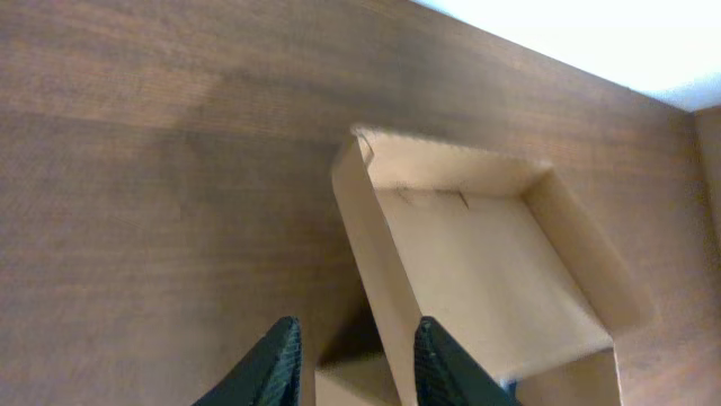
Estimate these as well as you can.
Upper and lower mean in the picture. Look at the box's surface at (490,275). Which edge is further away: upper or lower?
Upper

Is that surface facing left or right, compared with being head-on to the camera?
Right

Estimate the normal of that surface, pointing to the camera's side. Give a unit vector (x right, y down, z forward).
[0.45, -0.56, -0.70]

